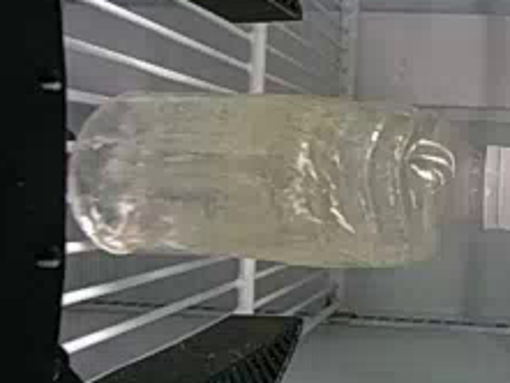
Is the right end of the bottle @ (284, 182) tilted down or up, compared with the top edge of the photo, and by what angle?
Down by 2°
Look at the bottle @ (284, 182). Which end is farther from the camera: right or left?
Left
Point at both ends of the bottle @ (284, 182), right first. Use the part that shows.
(452, 188) and (69, 174)
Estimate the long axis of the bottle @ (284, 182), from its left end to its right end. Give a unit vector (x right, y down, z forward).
x=0.89, y=0.05, z=-0.45
